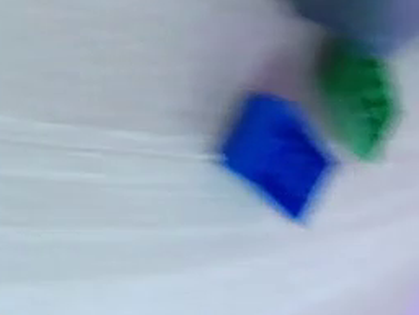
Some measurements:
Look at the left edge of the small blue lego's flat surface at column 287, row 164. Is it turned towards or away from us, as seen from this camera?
Towards us.
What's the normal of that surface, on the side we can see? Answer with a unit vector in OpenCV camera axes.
(0.68, 0.37, -0.63)
